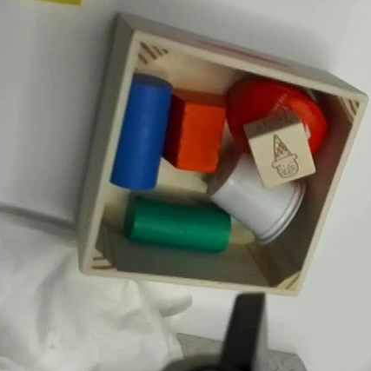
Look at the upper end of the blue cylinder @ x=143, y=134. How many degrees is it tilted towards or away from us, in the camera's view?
Towards us by 7°
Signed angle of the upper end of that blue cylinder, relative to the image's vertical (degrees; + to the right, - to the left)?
11
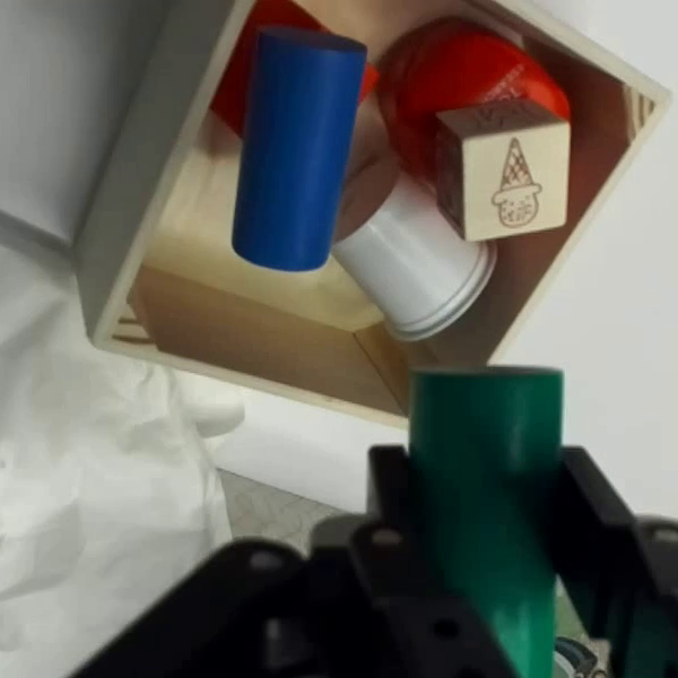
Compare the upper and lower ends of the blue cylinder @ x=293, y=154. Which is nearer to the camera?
The upper end
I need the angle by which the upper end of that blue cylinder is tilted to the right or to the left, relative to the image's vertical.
To the right by 8°
